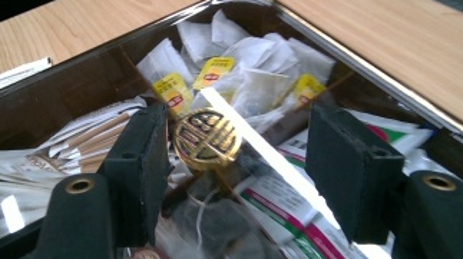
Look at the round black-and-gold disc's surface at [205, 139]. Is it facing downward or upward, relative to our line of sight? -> up
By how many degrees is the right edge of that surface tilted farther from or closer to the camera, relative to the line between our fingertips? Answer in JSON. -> {"direction": "closer", "degrees": 3}
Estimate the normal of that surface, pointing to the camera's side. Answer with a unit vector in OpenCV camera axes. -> (0.00, -0.48, -0.88)
